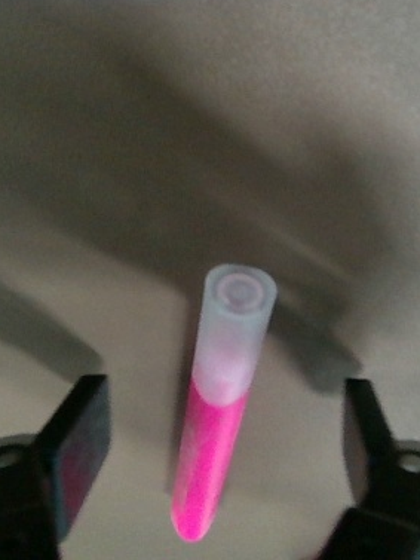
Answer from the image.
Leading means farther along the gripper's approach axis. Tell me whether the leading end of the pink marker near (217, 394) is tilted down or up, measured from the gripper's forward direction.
down

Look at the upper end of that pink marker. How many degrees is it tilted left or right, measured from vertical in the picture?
right by 12°

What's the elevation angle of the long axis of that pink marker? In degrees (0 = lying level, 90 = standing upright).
2°

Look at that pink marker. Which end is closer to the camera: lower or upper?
upper

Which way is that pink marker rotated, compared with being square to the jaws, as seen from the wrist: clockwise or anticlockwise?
clockwise

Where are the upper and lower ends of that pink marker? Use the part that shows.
(244, 266) and (186, 541)

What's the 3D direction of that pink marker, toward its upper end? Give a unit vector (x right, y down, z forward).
[0.11, -0.68, -0.73]

